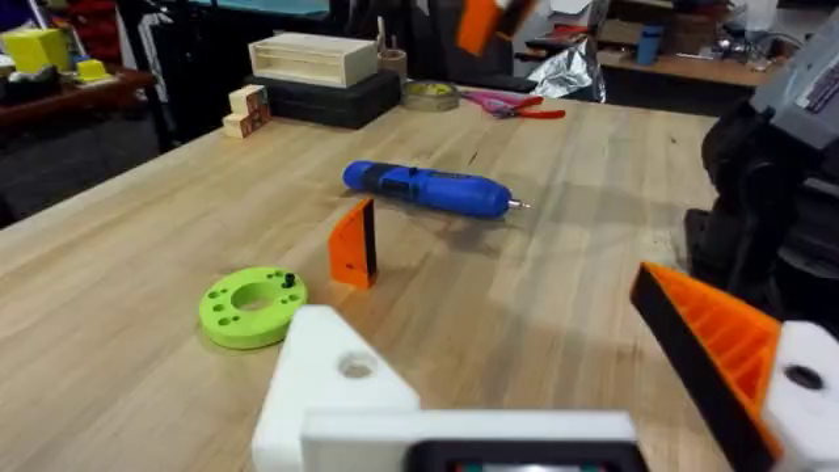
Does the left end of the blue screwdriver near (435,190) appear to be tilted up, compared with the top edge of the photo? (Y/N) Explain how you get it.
Ends: left (344,172); right (528,208)
Result: Y
